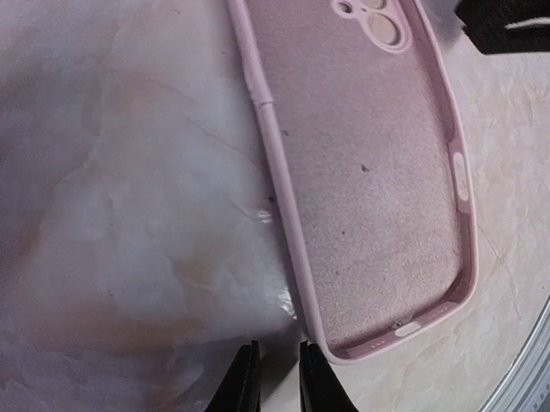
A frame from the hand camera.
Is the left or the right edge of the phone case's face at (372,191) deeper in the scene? the right edge
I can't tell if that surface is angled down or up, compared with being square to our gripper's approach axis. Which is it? up
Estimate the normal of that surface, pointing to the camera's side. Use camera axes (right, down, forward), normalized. x=0.24, y=0.06, z=-0.97
